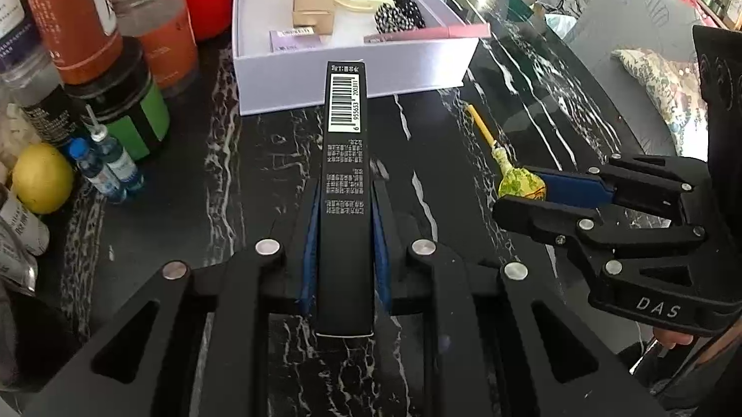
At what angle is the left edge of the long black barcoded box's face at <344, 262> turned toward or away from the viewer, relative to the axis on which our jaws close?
Away by 2 degrees

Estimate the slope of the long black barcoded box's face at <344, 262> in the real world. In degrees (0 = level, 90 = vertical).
10 degrees

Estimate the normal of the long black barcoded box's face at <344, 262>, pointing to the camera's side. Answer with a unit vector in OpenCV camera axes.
x=0.07, y=-0.27, z=-0.96

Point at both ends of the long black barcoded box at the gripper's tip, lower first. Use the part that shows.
<343, 337> and <345, 62>

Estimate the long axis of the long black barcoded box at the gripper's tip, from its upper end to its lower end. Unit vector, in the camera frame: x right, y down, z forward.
x=0.03, y=0.95, z=-0.31

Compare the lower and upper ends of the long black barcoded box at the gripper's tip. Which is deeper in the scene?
Upper

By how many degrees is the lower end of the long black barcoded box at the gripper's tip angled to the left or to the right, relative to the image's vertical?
0 degrees

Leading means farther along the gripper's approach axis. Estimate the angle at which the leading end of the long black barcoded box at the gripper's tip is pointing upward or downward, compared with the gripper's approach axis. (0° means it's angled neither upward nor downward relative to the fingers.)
Up by 38 degrees

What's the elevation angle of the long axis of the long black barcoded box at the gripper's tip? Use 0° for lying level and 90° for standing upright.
6 degrees

